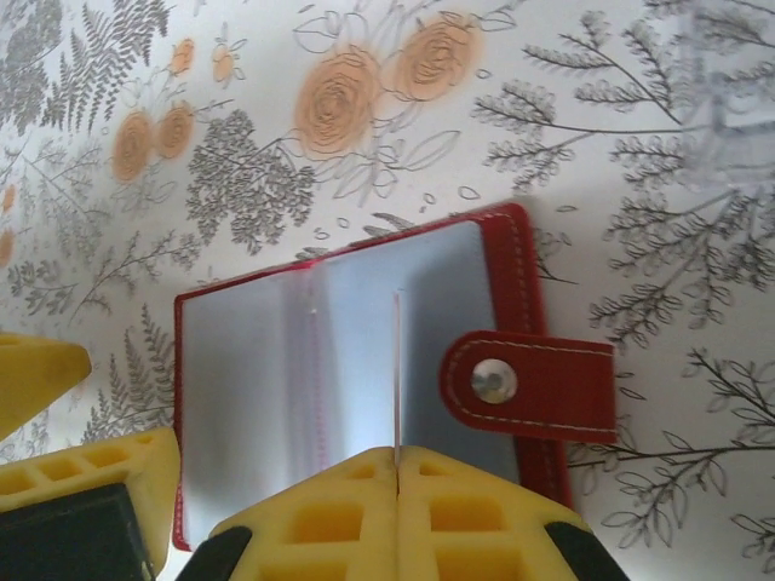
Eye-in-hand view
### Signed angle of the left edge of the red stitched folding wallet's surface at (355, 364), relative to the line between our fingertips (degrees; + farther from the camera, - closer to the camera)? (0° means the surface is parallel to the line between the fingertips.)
34

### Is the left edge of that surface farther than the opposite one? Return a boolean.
true

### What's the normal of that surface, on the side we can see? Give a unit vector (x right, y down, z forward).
x=-0.56, y=-0.11, z=-0.82

